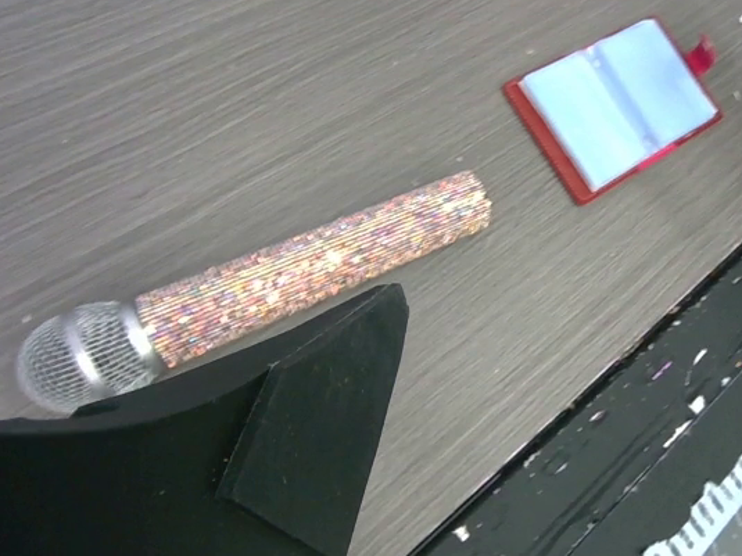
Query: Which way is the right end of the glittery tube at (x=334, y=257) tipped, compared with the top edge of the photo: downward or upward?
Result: up
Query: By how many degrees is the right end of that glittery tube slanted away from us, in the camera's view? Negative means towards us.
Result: 7
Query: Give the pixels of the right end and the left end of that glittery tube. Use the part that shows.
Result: (x=485, y=192) and (x=149, y=338)
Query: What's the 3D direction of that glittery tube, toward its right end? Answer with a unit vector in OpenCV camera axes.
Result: [0.89, -0.43, 0.15]
